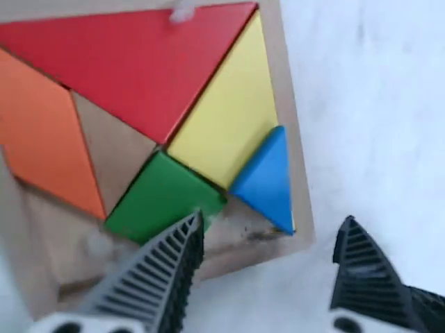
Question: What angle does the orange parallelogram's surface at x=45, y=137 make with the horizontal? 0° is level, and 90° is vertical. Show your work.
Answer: Normal (right, down, forward): (0.27, 0.15, -0.95)
Up: (0.31, 0.16, -0.94)
Result: 2 degrees

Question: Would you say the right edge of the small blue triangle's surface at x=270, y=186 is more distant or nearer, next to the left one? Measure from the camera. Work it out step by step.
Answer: Normal (right, down, forward): (0.33, 0.16, -0.93)
Result: More distant

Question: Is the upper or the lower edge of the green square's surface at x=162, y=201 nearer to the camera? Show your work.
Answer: Normal (right, down, forward): (0.25, 0.14, -0.96)
Result: Upper

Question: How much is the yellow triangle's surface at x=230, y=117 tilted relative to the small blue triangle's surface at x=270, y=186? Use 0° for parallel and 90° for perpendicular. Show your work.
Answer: Normal (right, down, forward): (0.27, 0.12, -0.95)
Other normal: (0.33, 0.16, -0.93)
Result: 4 degrees

